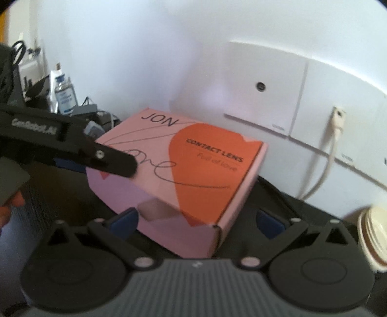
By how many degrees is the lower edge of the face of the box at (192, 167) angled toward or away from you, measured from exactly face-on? 46 deg toward
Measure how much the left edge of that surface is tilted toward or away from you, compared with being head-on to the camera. 2 deg away
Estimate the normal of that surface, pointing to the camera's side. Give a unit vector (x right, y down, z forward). (-0.01, -0.76, -0.65)
